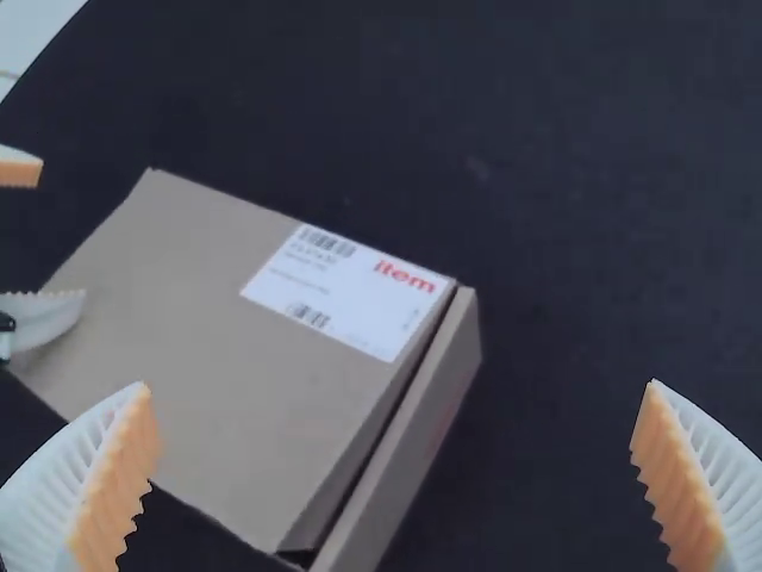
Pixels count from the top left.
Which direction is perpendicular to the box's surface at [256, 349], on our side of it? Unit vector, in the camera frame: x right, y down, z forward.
x=-0.21, y=-0.45, z=-0.87
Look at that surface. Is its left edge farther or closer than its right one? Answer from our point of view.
Farther
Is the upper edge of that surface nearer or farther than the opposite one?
Farther
